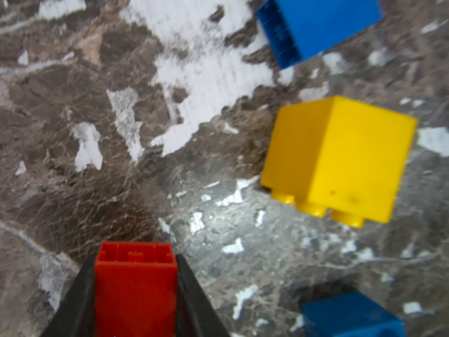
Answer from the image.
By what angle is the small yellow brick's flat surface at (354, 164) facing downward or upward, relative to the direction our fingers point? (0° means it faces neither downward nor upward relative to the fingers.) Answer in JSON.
{"direction": "up", "degrees": 25}
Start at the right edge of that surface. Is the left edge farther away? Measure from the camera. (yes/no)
No.
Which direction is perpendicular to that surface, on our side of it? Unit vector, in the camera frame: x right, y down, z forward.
[0.37, 0.12, -0.92]
